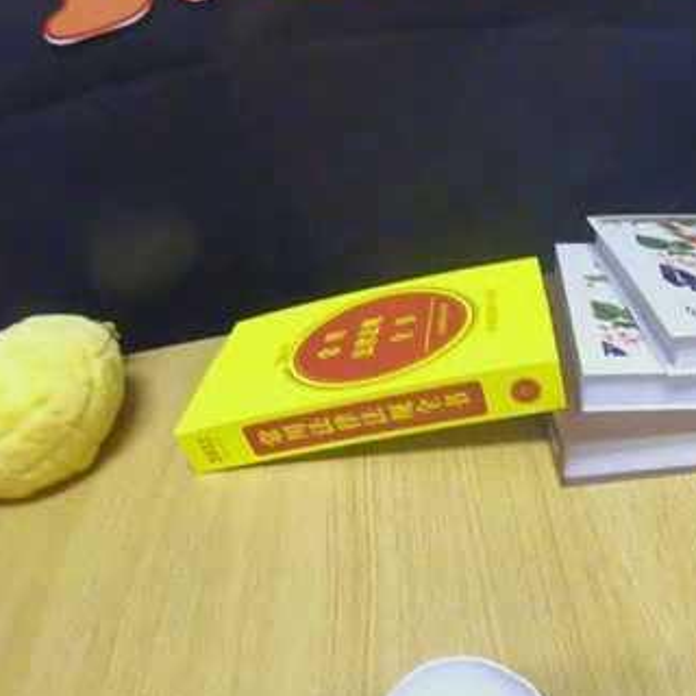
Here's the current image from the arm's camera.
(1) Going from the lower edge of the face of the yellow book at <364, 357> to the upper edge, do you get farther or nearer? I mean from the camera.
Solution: farther
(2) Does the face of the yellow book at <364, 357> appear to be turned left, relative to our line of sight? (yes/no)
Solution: yes
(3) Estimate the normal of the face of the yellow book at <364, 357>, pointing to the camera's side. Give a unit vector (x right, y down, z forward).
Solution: x=-0.32, y=-0.83, z=-0.45
